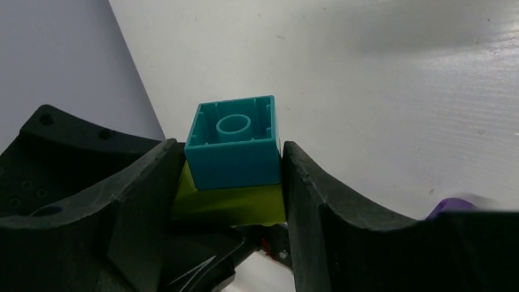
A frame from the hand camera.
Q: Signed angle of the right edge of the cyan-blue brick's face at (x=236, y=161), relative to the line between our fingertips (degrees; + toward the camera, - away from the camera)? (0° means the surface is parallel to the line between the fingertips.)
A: 4
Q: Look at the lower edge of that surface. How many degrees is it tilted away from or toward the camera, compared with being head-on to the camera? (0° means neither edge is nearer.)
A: 37 deg away
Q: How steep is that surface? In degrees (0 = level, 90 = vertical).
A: 46 deg
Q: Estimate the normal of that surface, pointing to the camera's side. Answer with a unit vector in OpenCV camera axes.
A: (-0.03, 0.57, -0.82)
